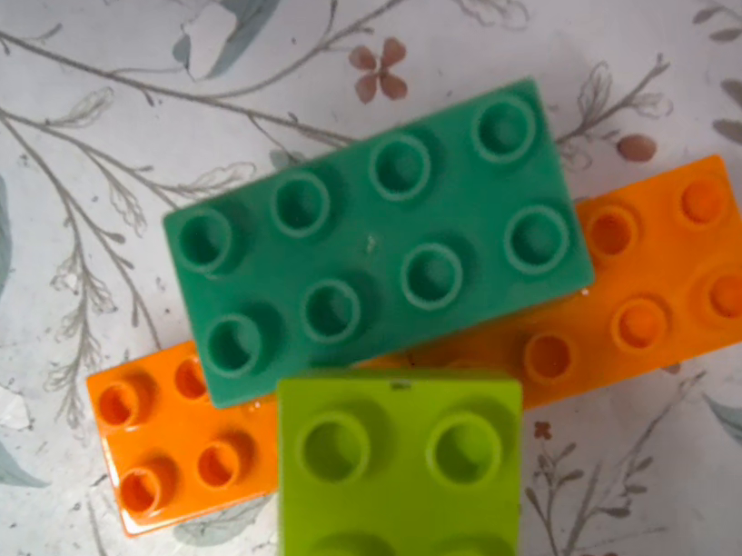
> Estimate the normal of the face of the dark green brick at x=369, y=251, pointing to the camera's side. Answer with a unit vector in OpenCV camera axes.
(-0.15, -0.16, -0.98)
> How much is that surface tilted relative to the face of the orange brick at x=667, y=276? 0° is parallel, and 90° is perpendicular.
5°.
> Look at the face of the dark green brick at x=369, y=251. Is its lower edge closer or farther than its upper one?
Closer.
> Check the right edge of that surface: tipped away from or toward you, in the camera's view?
Toward.
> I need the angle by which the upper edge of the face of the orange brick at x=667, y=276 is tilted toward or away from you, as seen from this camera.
5° away.
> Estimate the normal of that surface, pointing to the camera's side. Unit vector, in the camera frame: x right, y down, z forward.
(-0.10, -0.09, -0.99)
